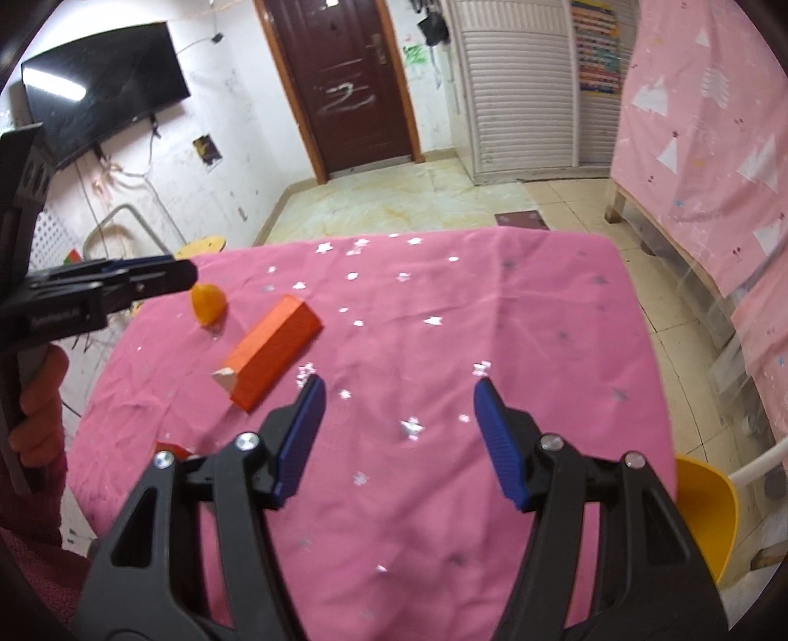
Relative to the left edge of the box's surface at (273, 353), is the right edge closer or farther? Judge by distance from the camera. farther
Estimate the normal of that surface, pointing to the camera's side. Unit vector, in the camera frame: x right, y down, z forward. [0.63, 0.04, -0.77]
